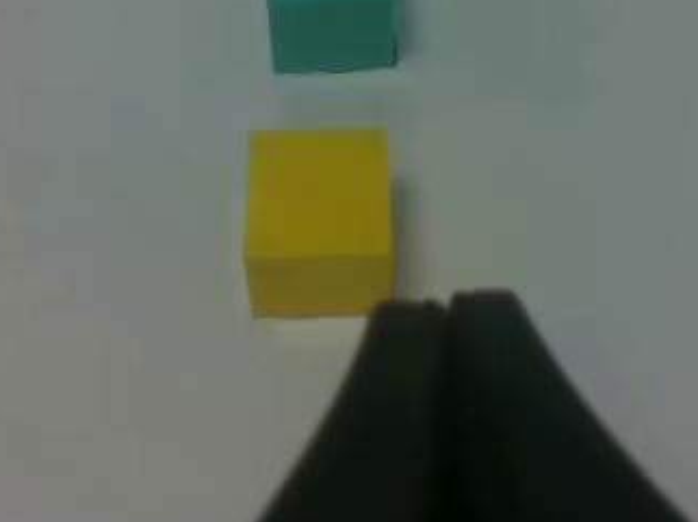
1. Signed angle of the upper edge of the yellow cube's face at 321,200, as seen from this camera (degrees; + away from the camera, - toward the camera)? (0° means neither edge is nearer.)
28
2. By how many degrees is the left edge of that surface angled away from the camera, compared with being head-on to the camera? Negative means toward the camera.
0
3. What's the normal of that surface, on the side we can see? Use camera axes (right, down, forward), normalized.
[0.02, -0.44, -0.90]
